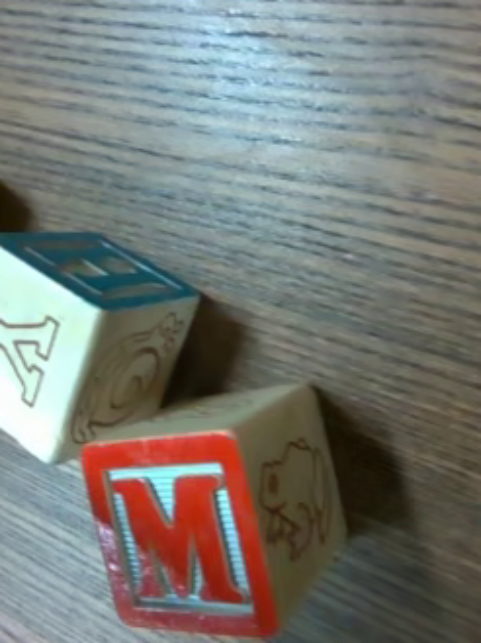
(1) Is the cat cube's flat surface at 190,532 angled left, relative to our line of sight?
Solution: Yes
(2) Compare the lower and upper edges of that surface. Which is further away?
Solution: The lower edge
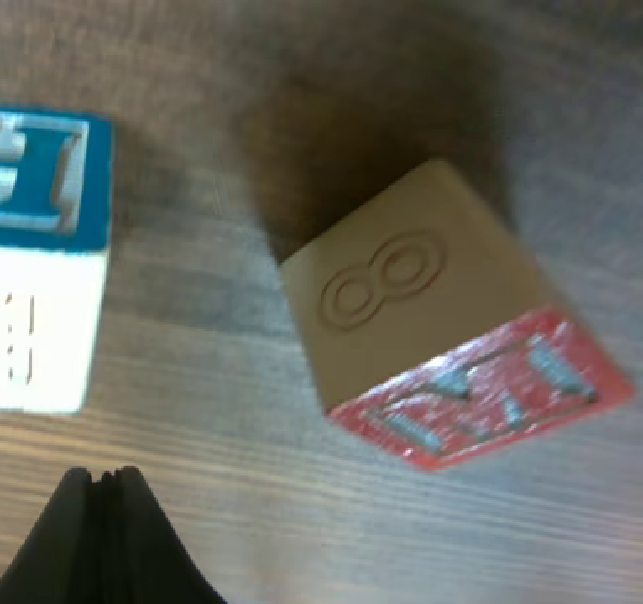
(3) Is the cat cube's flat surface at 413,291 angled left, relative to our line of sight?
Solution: Yes
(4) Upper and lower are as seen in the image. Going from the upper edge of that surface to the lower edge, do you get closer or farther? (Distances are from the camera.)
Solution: Closer
